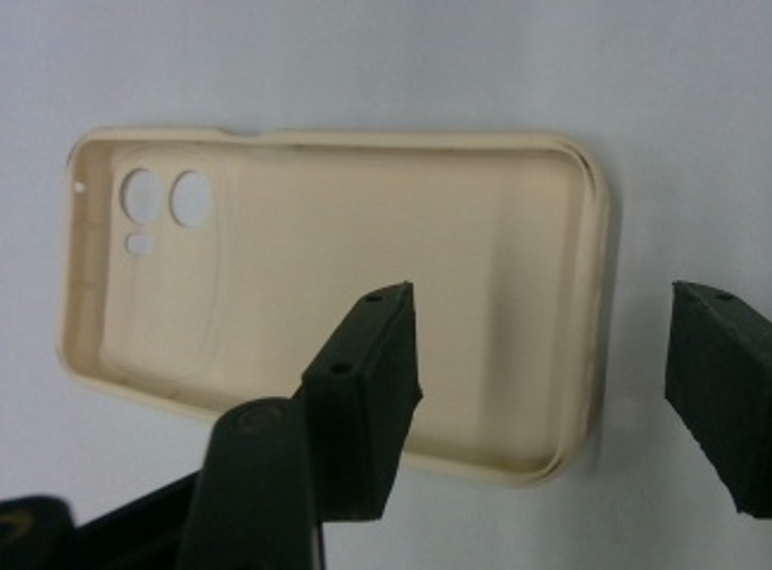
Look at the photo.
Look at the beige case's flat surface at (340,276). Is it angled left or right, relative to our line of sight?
left

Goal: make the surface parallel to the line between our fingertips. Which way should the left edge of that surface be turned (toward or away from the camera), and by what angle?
turn it 18° toward the camera

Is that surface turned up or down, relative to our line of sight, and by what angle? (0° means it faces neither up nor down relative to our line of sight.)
0°

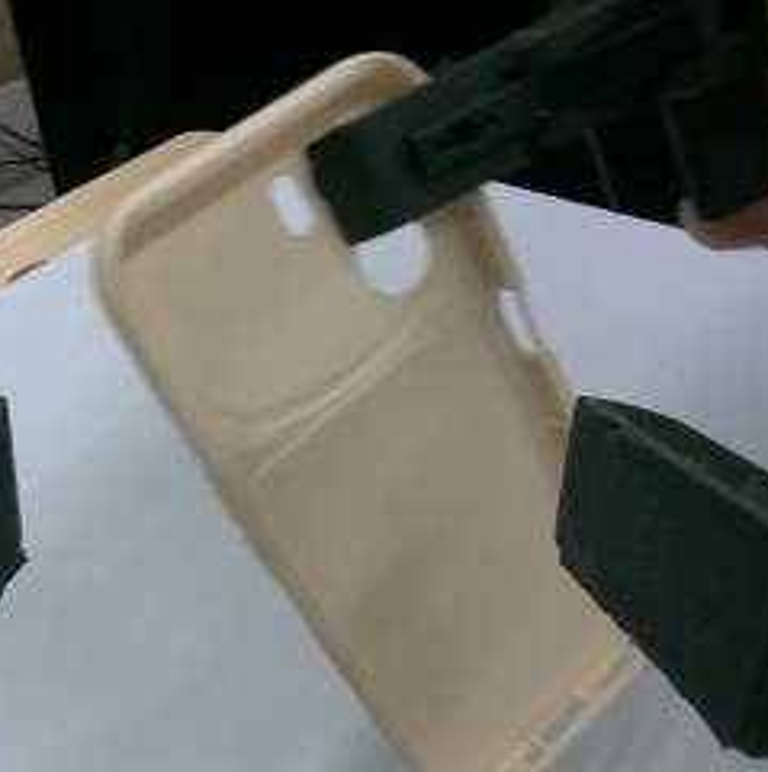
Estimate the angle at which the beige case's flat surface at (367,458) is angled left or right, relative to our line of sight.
33° right

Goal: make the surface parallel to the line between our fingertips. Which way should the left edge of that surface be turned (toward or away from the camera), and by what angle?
turn it 22° away from the camera

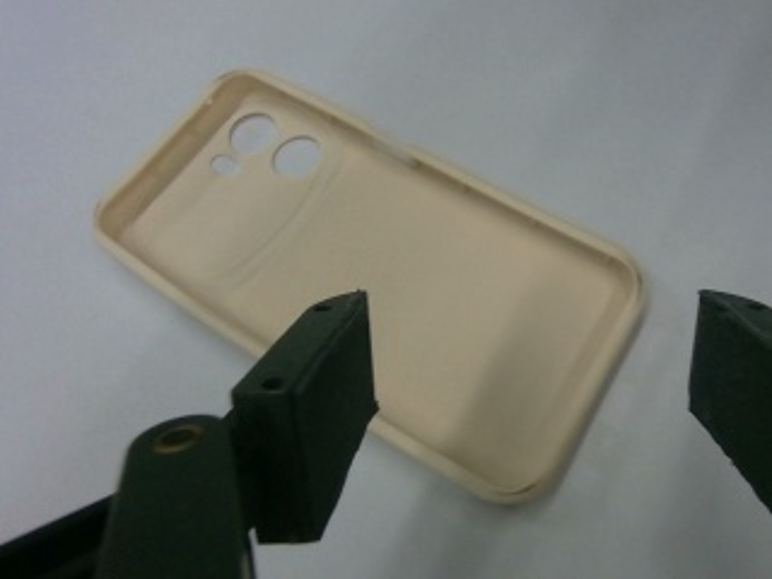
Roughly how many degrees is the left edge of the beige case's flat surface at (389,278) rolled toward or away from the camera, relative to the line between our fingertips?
2° away

